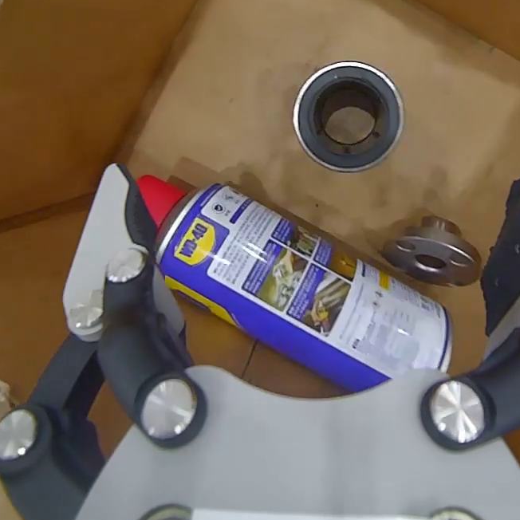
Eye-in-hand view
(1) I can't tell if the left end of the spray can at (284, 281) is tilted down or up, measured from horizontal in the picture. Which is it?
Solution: up
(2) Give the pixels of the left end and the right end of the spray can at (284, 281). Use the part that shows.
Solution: (132, 187) and (443, 377)
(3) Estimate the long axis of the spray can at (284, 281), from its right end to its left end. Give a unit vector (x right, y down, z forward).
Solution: x=-0.85, y=-0.53, z=0.06
